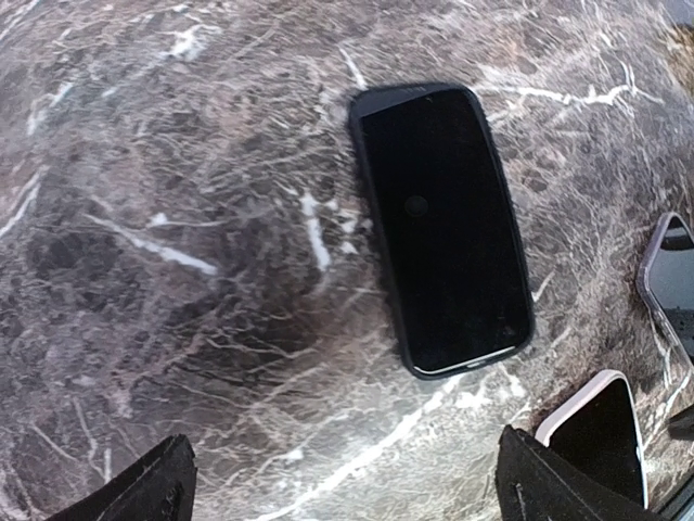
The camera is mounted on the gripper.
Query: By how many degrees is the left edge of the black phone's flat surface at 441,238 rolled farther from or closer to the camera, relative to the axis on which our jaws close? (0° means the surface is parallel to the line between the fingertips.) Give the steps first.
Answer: Normal (right, down, forward): (0.10, -0.08, -0.99)
Line between the fingertips: (1.00, -0.02, 0.01)
Result: 5 degrees closer to the camera
